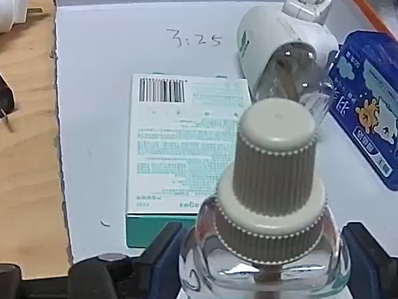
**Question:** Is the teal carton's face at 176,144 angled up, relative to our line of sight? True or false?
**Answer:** True

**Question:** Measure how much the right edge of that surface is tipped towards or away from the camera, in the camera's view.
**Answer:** 6° away

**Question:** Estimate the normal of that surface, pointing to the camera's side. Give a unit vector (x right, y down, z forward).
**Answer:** x=0.11, y=-0.65, z=-0.75

